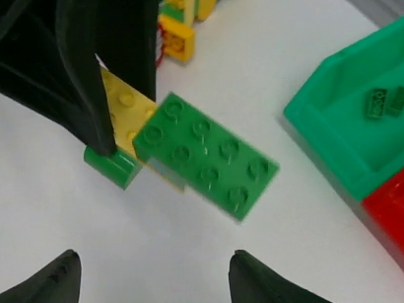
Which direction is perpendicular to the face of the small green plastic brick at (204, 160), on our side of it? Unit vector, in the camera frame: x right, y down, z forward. [0.07, -0.34, -0.94]
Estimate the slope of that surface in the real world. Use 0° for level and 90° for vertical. 12°
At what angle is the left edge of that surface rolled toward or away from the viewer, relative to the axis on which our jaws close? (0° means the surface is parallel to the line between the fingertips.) 2° away from the viewer
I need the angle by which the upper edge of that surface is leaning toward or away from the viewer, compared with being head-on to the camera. 19° away from the viewer
